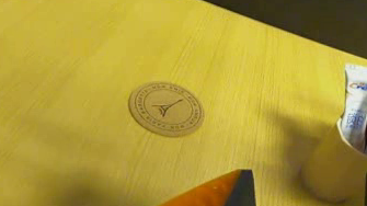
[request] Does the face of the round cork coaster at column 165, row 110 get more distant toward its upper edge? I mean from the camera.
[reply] Yes
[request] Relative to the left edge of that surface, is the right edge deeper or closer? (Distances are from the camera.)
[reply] Deeper
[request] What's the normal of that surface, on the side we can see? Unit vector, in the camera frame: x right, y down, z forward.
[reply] [0.23, -0.65, -0.73]
